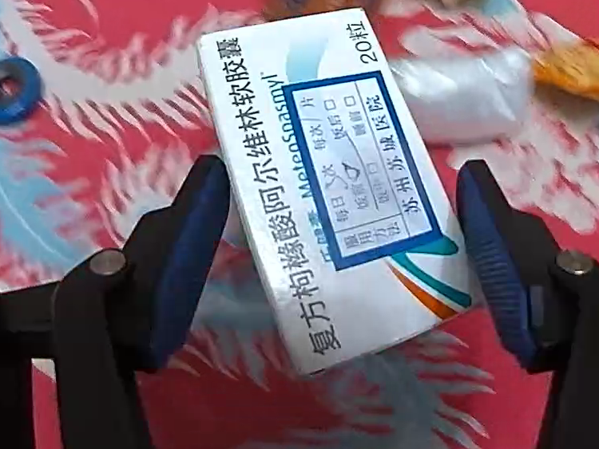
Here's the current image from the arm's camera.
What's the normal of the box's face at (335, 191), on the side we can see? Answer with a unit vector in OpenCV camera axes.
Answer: [0.13, -0.20, -0.97]
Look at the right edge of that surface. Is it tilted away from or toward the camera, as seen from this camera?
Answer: away
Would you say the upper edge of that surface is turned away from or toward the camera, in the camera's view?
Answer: away
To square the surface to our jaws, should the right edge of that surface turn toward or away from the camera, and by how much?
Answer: turn it 12 degrees toward the camera
